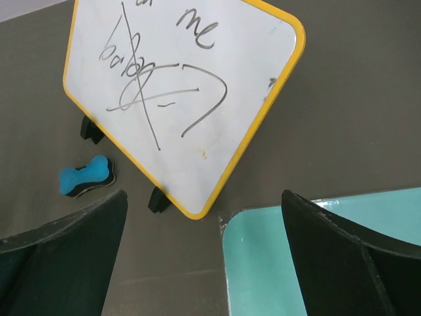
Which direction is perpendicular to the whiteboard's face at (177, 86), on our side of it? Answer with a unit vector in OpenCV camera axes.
x=-0.57, y=0.15, z=-0.81
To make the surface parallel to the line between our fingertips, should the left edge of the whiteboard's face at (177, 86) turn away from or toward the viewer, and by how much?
Turn it 35° toward the viewer
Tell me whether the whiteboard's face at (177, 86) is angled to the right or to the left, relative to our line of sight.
Left
